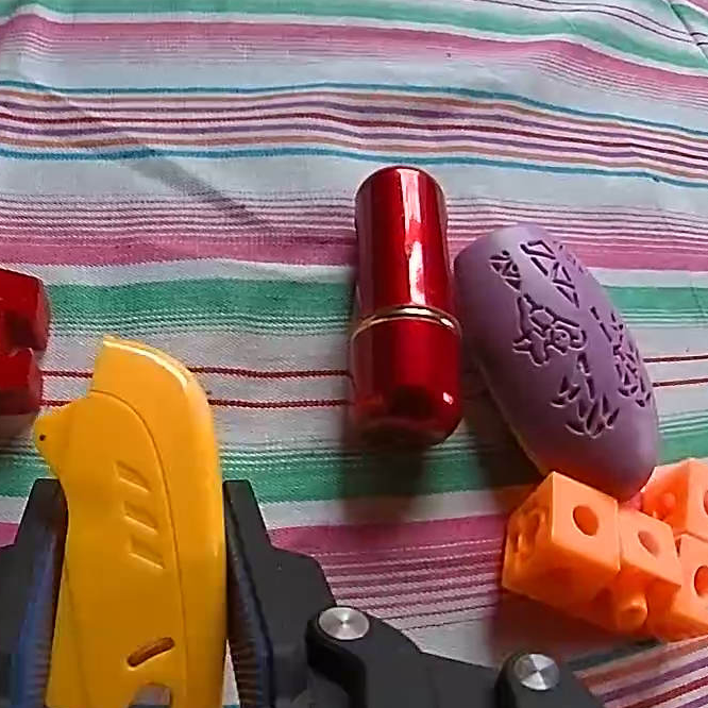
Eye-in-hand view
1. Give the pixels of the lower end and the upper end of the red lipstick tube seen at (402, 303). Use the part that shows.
(403, 439) and (392, 167)
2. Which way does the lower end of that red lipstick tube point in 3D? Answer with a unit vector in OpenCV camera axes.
[-0.02, 0.87, -0.49]
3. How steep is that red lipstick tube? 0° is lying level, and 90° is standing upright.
2°
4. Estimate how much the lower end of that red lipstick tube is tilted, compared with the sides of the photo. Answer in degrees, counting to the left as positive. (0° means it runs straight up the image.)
-2
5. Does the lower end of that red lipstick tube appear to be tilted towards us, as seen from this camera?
yes
